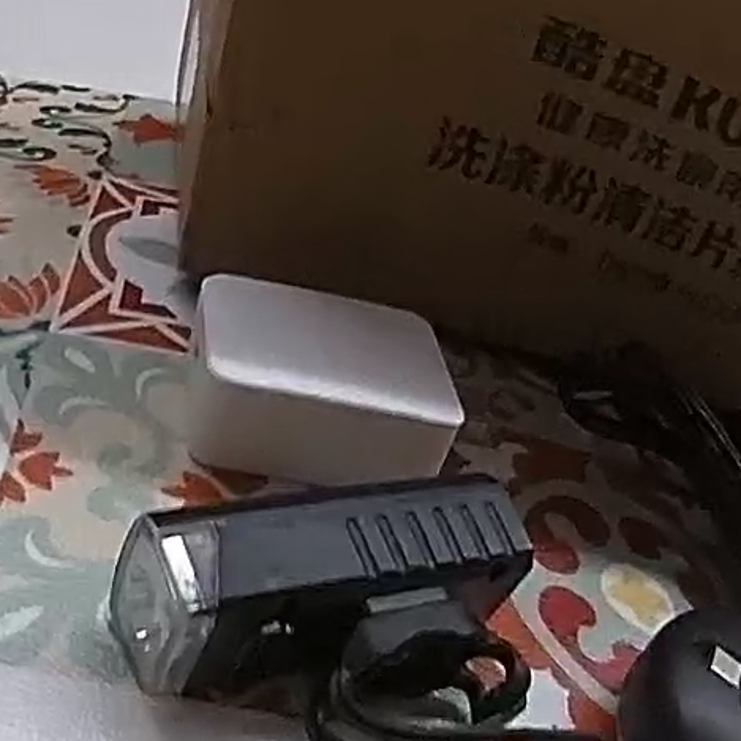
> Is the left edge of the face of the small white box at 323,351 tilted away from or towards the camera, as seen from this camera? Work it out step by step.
Normal (right, down, forward): x=0.31, y=-0.81, z=-0.51
Result: towards
